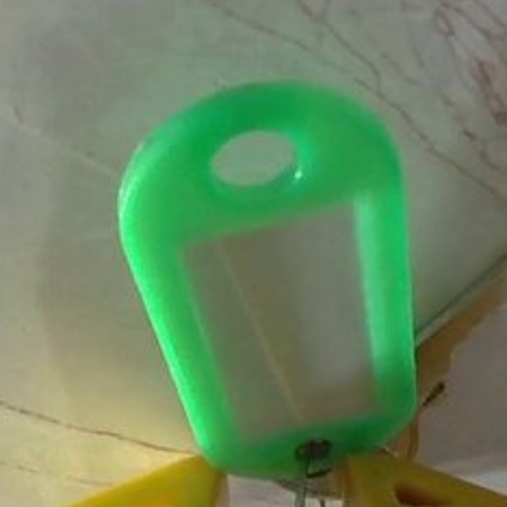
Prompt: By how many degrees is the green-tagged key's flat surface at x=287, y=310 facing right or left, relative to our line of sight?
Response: right by 7°

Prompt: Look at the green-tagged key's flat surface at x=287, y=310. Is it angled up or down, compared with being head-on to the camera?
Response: down

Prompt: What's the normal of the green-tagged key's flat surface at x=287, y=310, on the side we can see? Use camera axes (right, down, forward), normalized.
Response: (0.06, 0.64, -0.77)

